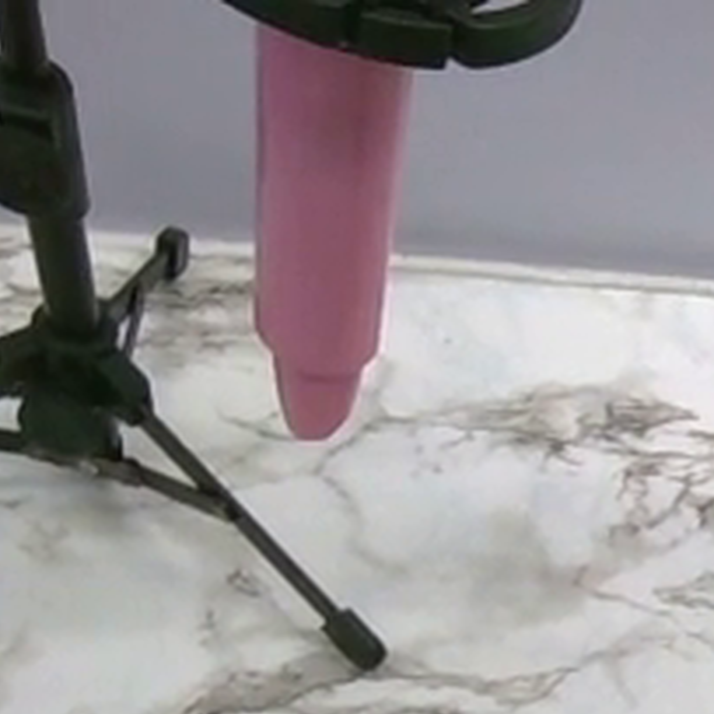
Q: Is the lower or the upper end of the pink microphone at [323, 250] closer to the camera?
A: Upper
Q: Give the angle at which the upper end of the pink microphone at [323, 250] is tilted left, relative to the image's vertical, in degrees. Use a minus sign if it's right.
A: -4
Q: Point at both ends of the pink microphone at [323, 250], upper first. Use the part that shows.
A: [338, 47] and [308, 437]
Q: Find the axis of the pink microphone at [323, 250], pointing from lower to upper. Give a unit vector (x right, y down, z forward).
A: x=0.12, y=-0.69, z=-0.72
